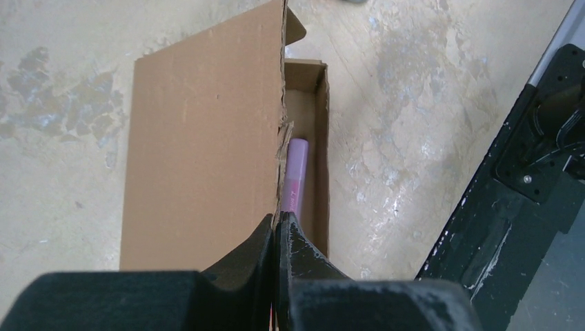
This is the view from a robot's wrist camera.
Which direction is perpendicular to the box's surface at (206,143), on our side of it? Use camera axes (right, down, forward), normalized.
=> x=-0.60, y=-0.14, z=-0.79
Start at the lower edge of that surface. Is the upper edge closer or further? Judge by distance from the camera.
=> further
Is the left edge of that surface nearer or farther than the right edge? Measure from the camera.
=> farther
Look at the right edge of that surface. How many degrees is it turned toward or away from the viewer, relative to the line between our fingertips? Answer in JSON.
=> {"direction": "toward", "degrees": 37}
